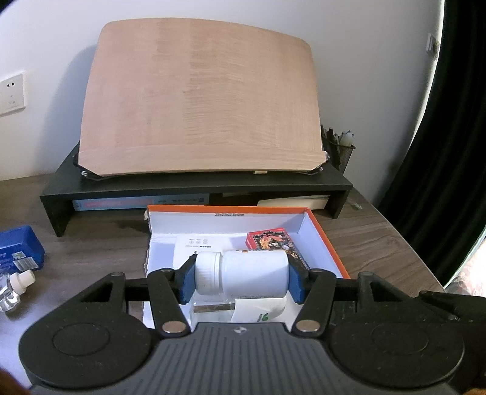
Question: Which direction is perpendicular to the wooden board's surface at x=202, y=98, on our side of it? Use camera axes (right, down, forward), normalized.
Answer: (0.32, 0.02, -0.95)

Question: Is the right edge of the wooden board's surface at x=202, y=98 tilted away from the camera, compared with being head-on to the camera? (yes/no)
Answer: yes

